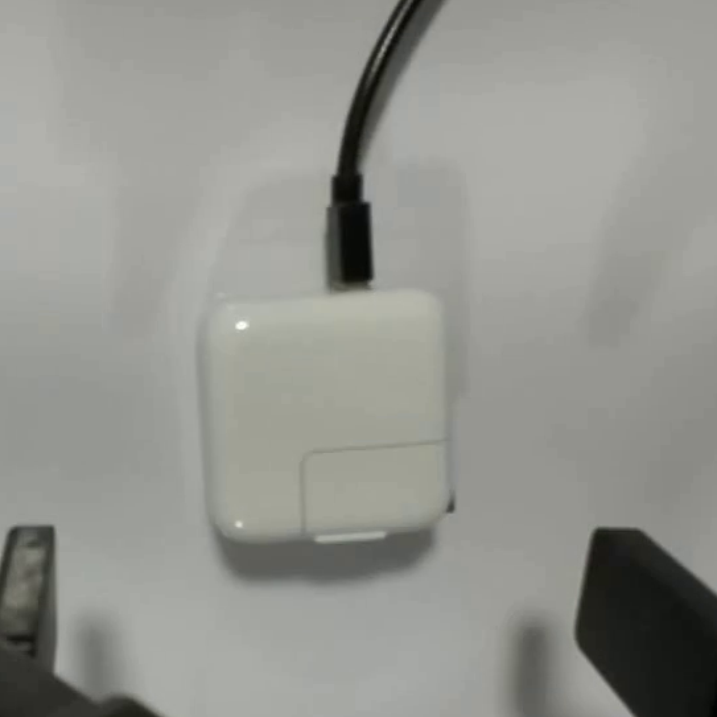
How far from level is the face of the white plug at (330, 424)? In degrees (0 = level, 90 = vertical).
4°
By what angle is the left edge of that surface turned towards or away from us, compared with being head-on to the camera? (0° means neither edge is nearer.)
8° towards
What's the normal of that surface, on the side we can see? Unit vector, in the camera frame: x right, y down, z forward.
x=0.17, y=0.04, z=-0.99
